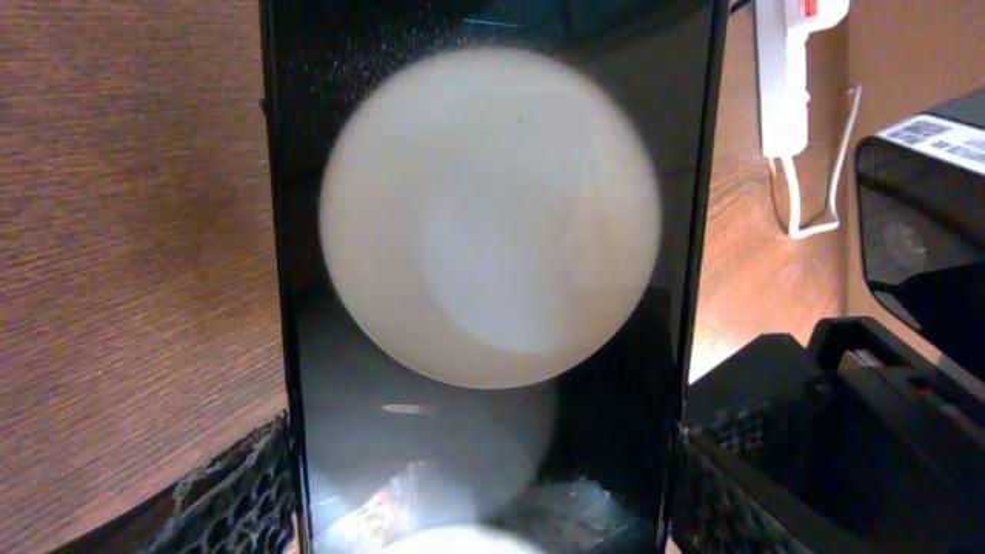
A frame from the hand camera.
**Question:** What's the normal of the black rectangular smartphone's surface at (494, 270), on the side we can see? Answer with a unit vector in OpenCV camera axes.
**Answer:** [0.08, 0.22, -0.97]

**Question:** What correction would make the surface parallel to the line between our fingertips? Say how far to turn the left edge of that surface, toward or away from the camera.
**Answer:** Turn it 5 deg away from the camera

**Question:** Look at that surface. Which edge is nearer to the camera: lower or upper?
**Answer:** Upper

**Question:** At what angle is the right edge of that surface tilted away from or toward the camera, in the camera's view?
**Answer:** 5 deg away

